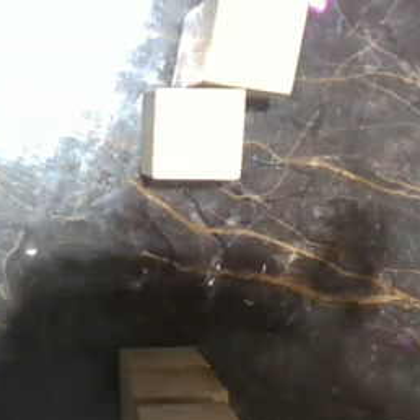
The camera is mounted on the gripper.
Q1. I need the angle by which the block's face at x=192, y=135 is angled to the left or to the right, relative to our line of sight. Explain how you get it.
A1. Normal (right, down, forward): x=0.23, y=0.08, z=-0.97
Result: to the right by 12 degrees

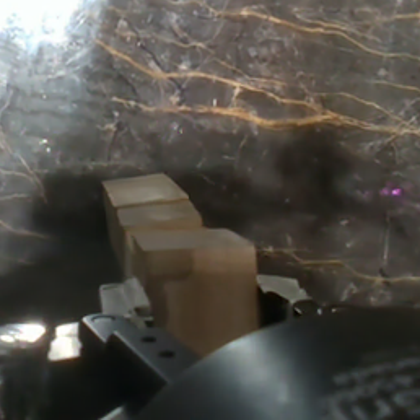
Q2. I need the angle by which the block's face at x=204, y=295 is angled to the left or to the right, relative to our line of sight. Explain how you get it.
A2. Normal (right, down, forward): x=0.15, y=0.04, z=-0.99
Result: to the right by 8 degrees

